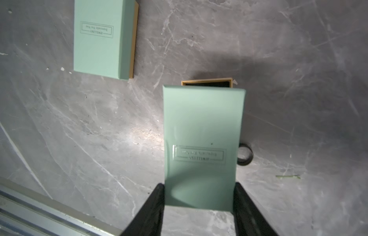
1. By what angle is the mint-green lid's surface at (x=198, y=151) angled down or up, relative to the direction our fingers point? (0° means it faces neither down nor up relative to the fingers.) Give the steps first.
Normal (right, down, forward): x=-0.13, y=0.18, z=-0.97
Fingers: x=0.08, y=-0.46, z=0.88
Result: 17° up.
